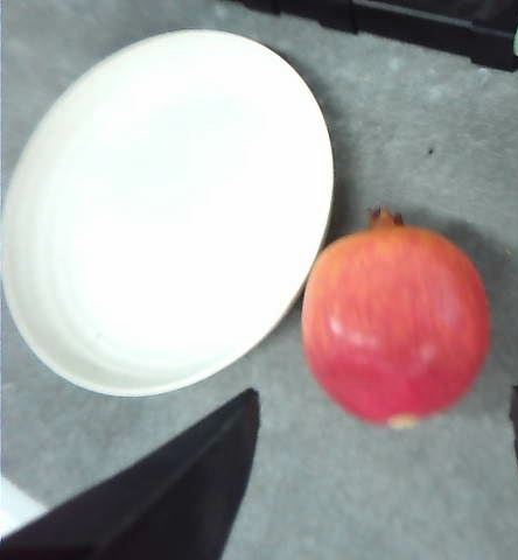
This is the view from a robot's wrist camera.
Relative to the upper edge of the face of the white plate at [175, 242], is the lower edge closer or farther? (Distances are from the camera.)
Closer
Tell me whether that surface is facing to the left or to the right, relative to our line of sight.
Left
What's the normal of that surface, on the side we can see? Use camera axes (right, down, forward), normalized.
[-0.47, -0.23, -0.85]
